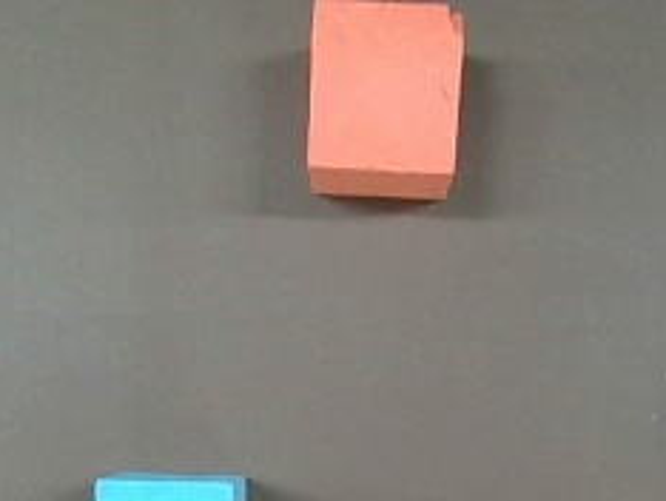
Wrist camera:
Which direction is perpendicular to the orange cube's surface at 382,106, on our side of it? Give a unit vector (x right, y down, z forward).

(-0.03, -0.06, -1.00)

